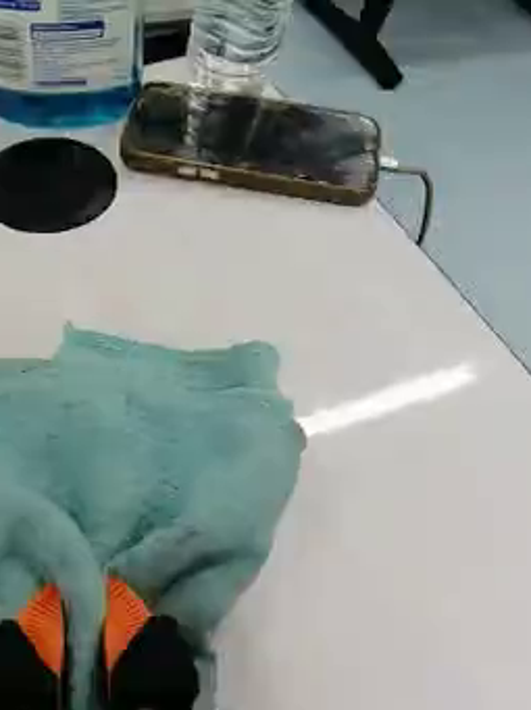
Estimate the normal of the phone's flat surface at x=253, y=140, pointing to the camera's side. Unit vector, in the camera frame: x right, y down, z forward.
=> x=0.29, y=-0.61, z=-0.74
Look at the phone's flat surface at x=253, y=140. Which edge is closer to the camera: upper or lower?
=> Lower.
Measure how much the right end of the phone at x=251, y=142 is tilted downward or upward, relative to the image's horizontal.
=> 11° down.
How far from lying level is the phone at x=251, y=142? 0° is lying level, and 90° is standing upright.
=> 0°.
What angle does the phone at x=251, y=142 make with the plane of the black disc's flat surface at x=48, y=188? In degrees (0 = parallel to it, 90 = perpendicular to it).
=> 0°.
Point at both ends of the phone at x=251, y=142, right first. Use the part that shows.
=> x=383, y=170 and x=124, y=118
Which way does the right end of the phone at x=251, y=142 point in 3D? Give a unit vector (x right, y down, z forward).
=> x=0.95, y=0.28, z=0.14
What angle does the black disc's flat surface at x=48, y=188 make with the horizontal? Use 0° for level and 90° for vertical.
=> 1°.
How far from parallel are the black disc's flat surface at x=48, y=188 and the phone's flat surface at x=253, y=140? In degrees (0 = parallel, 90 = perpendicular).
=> 1°.
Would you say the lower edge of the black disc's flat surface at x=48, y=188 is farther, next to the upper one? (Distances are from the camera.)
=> No.
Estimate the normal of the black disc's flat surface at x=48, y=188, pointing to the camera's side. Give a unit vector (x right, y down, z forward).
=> x=0.28, y=-0.62, z=-0.73
